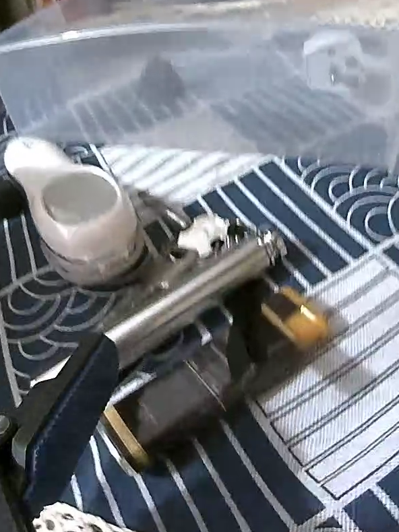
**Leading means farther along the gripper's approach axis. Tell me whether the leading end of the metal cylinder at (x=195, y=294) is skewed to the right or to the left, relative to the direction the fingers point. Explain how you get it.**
Ends: right (x=281, y=236); left (x=109, y=351)
Axis, left to right (right, down, forward): x=0.81, y=-0.53, z=0.24
Fingers: x=0.14, y=-0.33, z=0.93
Result: To the right.

